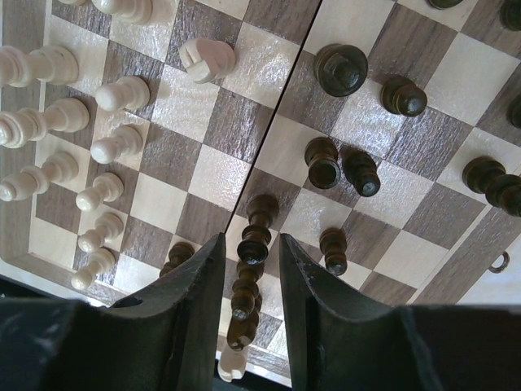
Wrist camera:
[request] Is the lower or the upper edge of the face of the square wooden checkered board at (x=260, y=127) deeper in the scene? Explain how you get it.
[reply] Normal (right, down, forward): x=-0.14, y=0.41, z=-0.90
Result: Lower.
